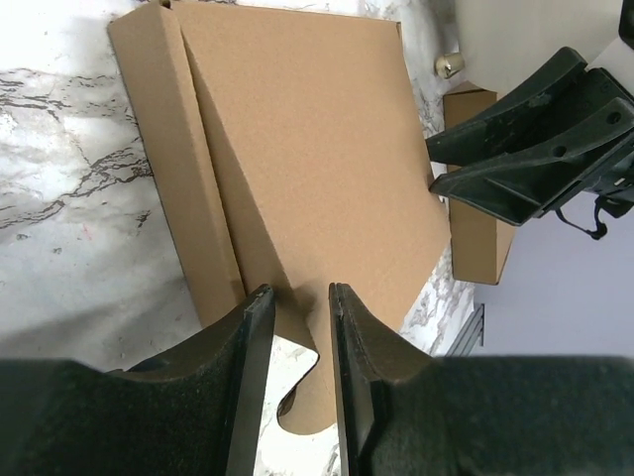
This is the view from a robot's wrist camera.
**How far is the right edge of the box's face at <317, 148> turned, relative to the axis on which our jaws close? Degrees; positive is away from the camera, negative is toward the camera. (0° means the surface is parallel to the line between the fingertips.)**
52

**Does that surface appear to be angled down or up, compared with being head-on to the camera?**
up

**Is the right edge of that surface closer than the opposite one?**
no

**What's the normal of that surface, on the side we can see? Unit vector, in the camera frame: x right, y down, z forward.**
[0.78, -0.16, -0.60]

